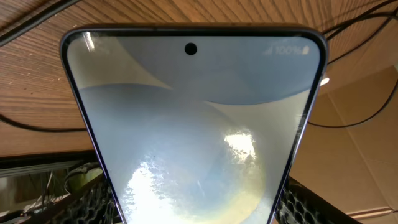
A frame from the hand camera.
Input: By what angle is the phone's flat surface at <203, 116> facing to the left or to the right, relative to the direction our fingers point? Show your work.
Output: Normal (right, down, forward): x=-0.04, y=0.51, z=-0.86
Fingers: x=0.01, y=-0.44, z=0.90
Result: left by 2 degrees
